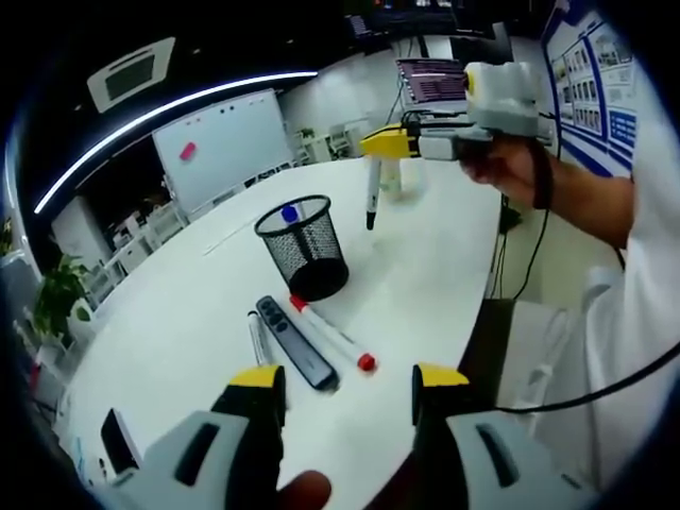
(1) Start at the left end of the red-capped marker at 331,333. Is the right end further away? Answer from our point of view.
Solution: no
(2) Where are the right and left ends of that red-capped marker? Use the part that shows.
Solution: 374,368 and 290,296
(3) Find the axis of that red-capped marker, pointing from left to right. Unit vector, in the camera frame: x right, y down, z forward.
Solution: [0.62, 0.28, -0.74]
